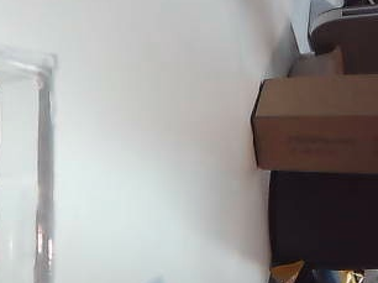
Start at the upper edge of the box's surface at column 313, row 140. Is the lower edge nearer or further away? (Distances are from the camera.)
further away
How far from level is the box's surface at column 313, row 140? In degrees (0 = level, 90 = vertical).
87 degrees
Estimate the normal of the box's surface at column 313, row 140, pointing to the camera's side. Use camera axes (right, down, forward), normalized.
x=-0.22, y=0.56, z=-0.80
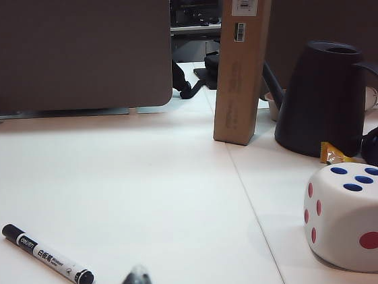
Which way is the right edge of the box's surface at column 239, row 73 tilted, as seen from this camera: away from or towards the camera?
towards the camera
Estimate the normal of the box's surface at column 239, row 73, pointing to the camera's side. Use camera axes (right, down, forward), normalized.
x=-0.44, y=0.31, z=-0.84
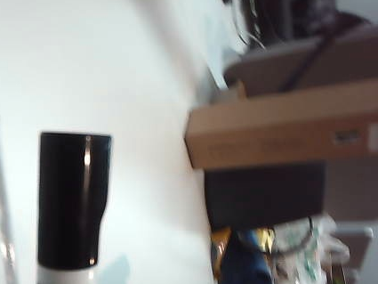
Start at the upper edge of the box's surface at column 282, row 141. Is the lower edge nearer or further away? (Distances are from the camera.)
further away
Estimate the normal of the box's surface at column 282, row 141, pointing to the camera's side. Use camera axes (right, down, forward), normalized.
x=-0.13, y=0.56, z=-0.82
